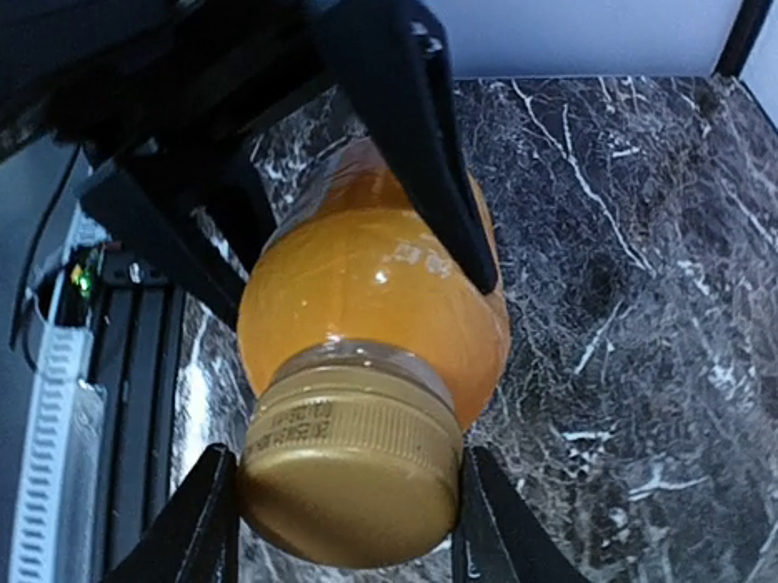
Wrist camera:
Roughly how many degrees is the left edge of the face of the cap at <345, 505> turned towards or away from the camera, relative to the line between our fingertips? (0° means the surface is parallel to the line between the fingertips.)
5 deg away
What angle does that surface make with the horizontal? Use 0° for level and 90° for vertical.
56 deg
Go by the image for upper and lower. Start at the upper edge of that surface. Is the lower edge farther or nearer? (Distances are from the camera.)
farther
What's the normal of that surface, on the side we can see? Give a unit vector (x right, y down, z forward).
(-0.02, 0.44, -0.90)
